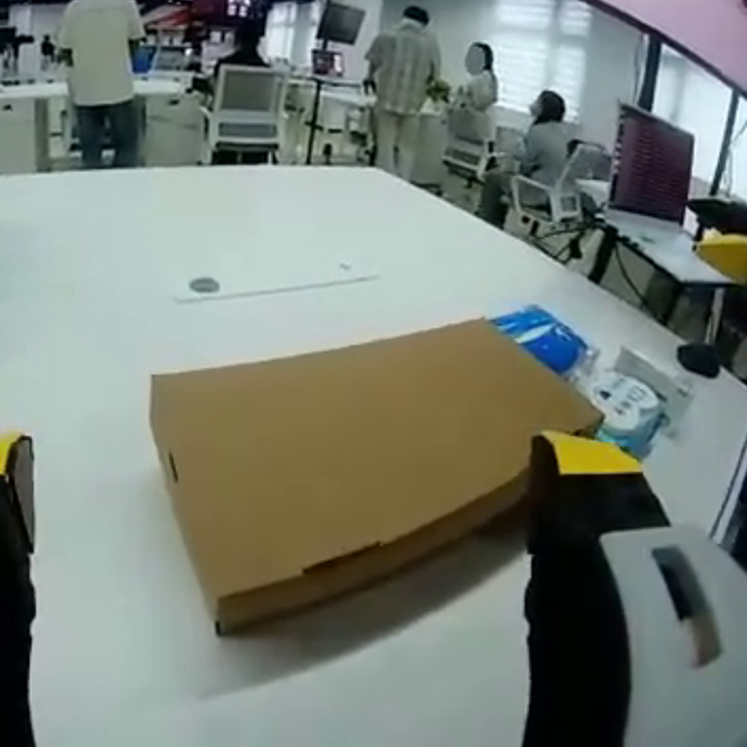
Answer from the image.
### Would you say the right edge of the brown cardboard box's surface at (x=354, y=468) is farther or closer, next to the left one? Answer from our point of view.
farther

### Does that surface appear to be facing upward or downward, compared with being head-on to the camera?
upward

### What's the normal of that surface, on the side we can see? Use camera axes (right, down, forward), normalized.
(0.22, -0.75, -0.62)

